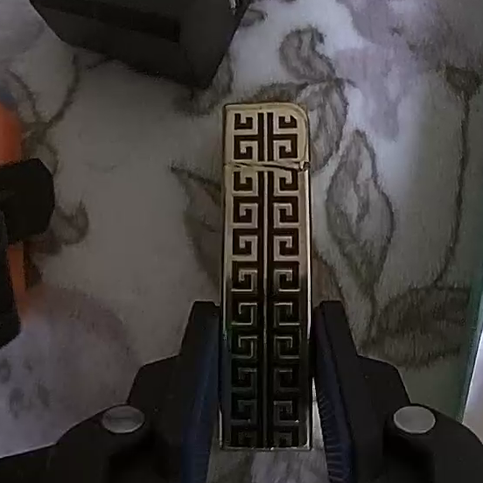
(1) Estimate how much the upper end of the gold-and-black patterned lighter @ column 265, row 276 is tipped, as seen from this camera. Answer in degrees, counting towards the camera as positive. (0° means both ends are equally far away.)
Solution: -4
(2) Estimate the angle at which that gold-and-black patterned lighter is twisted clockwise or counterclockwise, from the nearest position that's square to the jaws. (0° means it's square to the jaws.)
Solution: 1 degree counterclockwise
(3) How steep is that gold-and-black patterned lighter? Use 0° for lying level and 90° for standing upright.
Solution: 2 degrees
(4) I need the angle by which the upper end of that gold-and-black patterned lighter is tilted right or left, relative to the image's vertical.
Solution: 1 degree left
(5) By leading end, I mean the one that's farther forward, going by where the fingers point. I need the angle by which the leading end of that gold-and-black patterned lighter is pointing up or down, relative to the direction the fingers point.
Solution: 61 degrees up
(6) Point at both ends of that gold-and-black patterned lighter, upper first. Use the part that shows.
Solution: column 262, row 102 and column 268, row 448
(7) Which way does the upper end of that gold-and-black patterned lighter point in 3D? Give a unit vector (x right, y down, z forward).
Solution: (-0.01, -0.99, 0.13)
